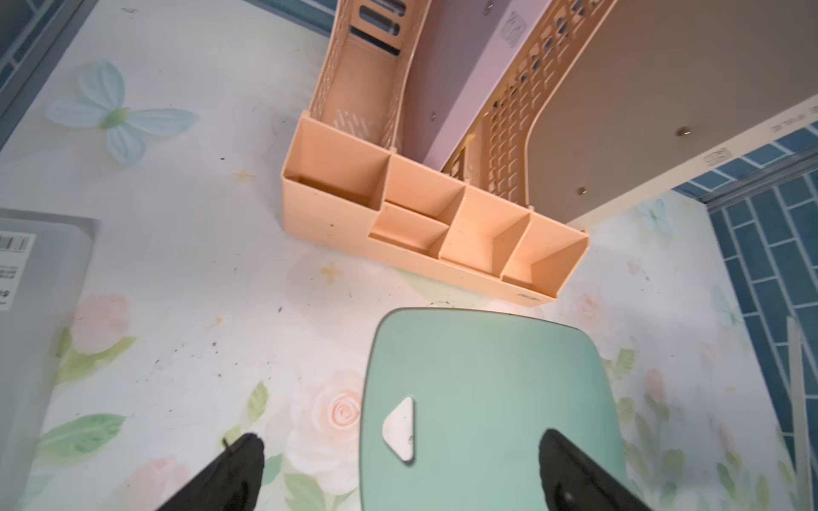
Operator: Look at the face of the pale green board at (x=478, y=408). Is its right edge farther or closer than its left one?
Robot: farther
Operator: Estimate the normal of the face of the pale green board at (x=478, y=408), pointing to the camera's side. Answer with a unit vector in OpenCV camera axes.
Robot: [0.36, -0.36, -0.86]
